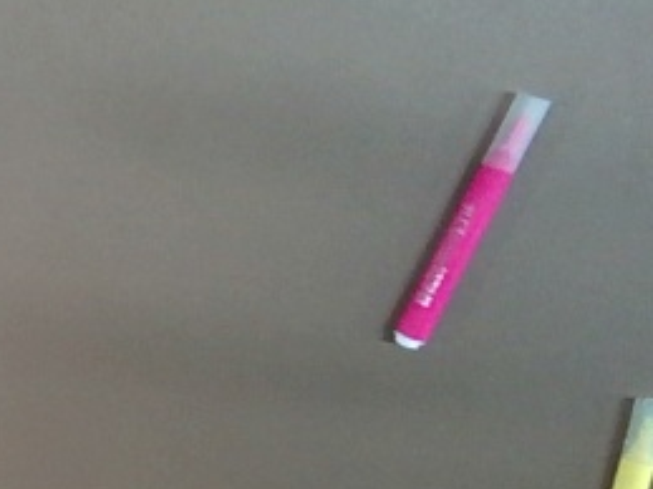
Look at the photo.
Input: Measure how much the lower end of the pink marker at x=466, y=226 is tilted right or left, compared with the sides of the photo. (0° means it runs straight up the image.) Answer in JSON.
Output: {"direction": "left", "degrees": 28}
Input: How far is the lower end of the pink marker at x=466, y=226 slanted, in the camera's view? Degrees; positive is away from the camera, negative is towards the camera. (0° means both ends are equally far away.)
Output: 5
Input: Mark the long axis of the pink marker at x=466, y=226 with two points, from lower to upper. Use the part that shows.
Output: x=403, y=345 and x=535, y=96
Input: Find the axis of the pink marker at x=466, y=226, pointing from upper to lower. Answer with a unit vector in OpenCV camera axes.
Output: (-0.38, 0.92, 0.14)
